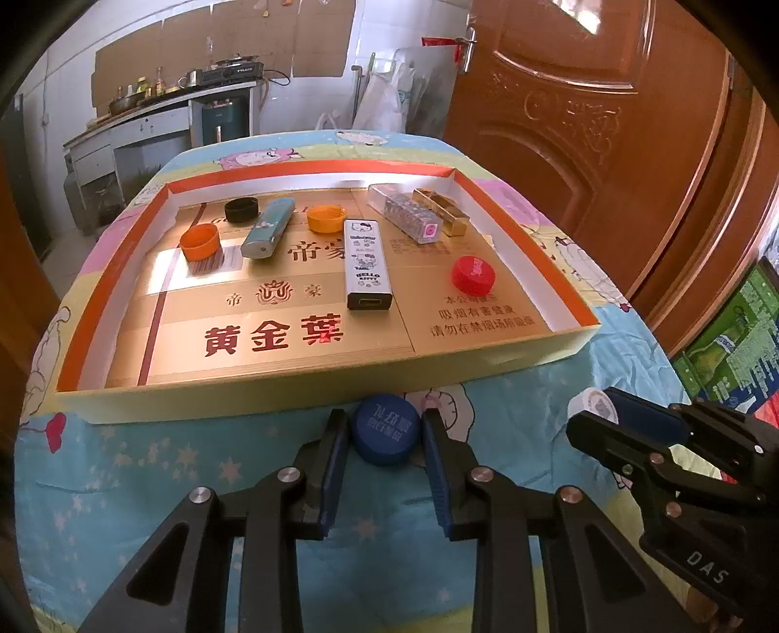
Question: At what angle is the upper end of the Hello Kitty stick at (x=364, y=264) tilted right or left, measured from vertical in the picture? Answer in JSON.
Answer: {"direction": "left", "degrees": 6}

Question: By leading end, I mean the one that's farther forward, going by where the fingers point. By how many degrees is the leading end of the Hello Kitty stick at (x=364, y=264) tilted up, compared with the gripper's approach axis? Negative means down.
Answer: 40

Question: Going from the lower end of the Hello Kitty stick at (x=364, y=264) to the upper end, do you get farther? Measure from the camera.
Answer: Yes

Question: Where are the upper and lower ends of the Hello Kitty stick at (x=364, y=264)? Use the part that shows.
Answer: (x=359, y=217) and (x=369, y=312)

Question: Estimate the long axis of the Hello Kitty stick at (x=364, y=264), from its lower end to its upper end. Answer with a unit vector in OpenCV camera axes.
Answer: (-0.12, -0.77, 0.62)

